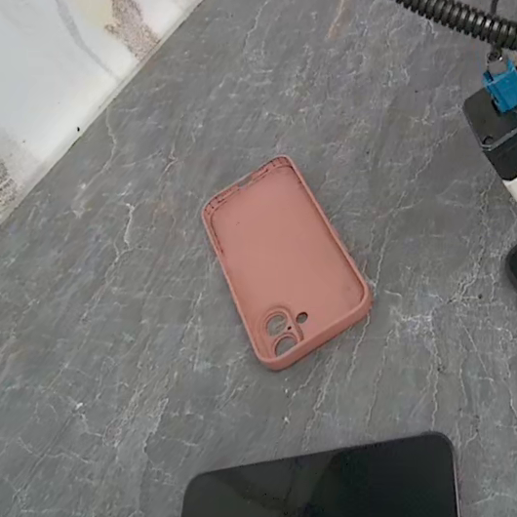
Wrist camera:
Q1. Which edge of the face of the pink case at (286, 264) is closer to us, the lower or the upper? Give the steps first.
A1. Normal (right, down, forward): x=-0.45, y=-0.54, z=-0.71
Result: the lower edge

